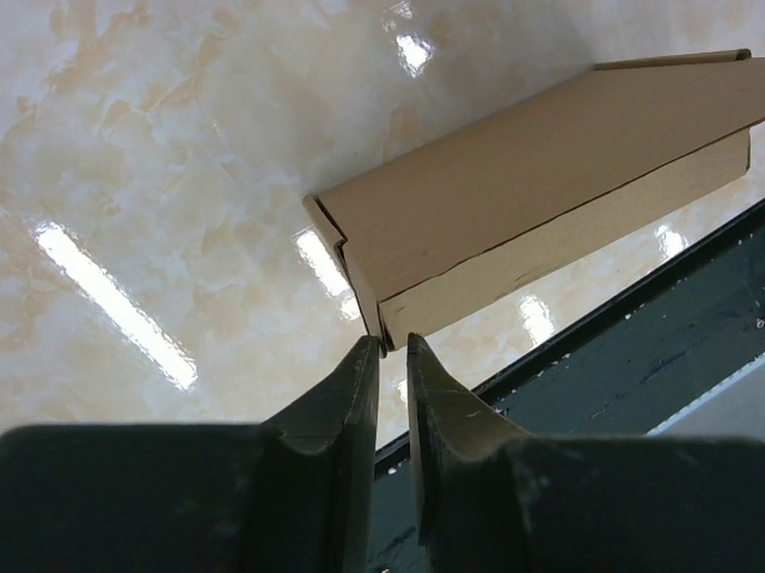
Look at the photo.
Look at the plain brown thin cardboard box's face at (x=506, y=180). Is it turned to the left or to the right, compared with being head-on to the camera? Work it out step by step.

Normal (right, down, forward): [-0.33, -0.79, -0.52]
Result: Left.

